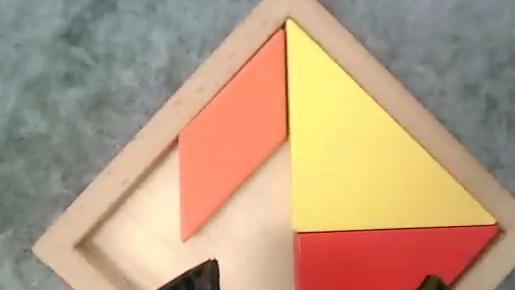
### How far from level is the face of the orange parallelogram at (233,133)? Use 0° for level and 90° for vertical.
3 degrees

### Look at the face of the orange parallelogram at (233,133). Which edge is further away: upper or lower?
upper

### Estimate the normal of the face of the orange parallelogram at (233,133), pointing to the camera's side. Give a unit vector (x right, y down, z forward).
(0.02, -0.13, -0.99)

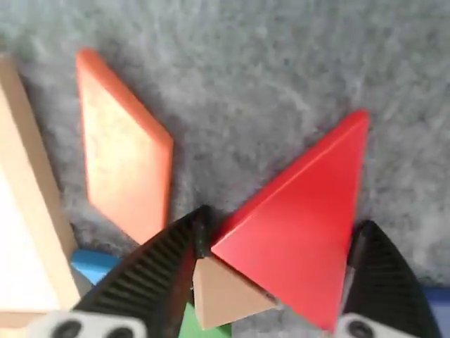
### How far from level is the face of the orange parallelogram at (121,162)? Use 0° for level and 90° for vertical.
2 degrees

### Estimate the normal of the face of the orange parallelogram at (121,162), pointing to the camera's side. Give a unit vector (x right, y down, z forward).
(-0.07, 0.50, -0.86)

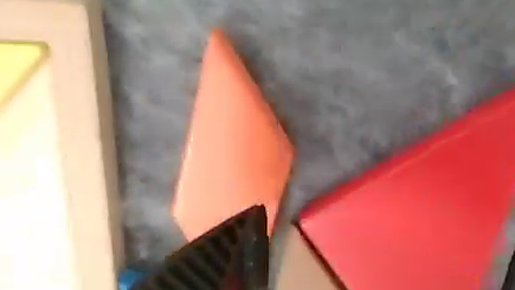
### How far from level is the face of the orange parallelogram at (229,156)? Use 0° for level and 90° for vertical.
4 degrees

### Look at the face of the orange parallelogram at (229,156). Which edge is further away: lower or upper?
lower

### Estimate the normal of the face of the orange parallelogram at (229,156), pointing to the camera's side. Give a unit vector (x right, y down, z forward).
(-0.15, 0.36, -0.92)

